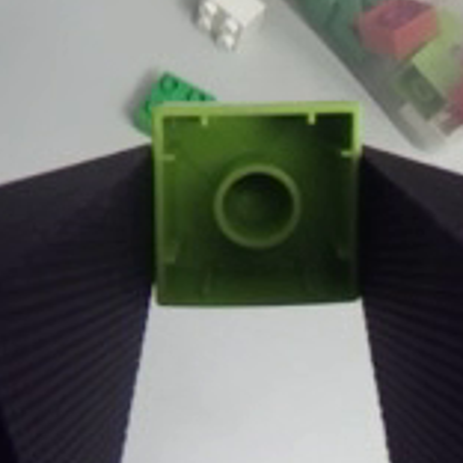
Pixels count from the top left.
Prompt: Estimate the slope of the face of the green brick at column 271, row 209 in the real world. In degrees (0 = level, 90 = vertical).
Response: 30°

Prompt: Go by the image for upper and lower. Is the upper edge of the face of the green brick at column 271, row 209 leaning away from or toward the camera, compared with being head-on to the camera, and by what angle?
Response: 13° toward the camera

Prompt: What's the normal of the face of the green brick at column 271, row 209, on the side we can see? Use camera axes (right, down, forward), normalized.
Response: [-0.02, 0.26, -0.97]

